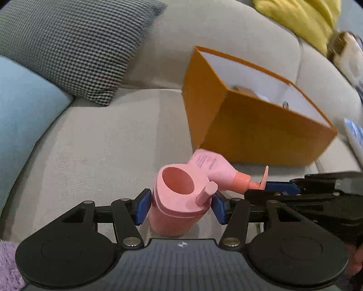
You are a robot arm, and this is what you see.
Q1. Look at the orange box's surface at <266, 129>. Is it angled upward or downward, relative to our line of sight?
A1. Down

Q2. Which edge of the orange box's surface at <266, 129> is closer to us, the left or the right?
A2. The left edge

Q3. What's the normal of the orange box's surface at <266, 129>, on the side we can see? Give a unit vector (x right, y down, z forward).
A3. x=0.08, y=0.73, z=-0.68

